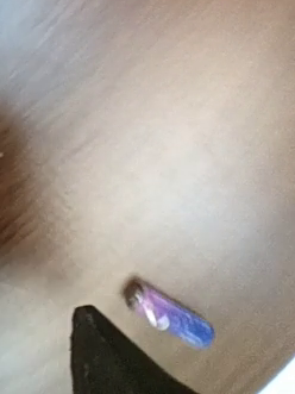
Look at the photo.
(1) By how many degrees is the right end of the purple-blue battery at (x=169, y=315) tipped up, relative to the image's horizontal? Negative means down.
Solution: -32
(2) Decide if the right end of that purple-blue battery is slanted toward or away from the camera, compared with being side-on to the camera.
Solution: away from the camera
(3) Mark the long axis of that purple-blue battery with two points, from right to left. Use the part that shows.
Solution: (x=212, y=342) and (x=126, y=287)
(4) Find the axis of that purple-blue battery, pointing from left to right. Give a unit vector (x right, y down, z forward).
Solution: (0.73, 0.53, 0.44)
